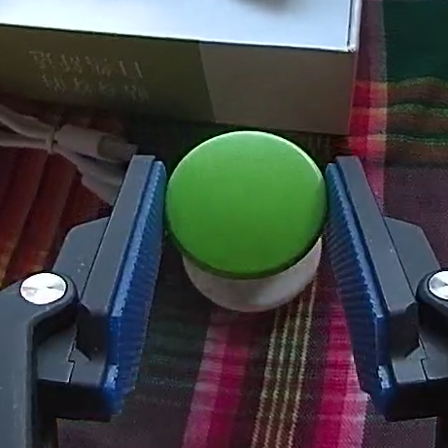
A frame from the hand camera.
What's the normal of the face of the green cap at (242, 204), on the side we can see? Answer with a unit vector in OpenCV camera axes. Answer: (-0.12, -0.30, -0.94)
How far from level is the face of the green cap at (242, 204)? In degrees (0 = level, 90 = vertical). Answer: 7°
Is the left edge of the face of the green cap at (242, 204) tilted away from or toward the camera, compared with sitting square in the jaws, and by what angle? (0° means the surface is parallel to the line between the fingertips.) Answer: Away from the camera by 6°
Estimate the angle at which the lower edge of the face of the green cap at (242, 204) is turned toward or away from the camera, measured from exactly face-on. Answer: Toward the camera by 20°
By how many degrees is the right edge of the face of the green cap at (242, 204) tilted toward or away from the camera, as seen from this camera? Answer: Toward the camera by 6°
